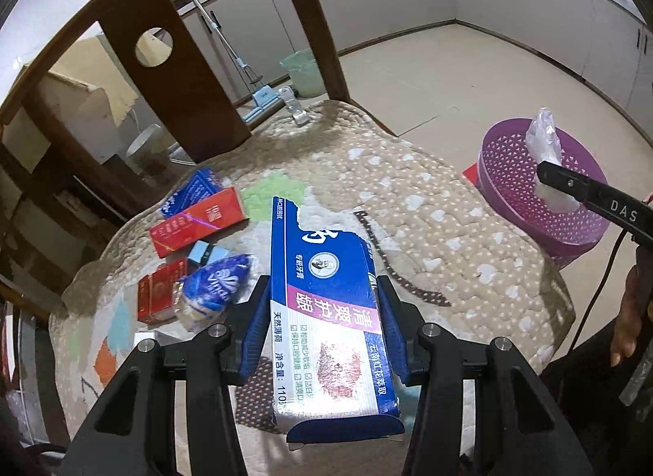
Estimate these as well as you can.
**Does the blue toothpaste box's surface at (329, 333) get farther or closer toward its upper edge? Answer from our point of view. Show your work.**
Normal (right, down, forward): x=0.02, y=-0.65, z=-0.76
Result: Farther.

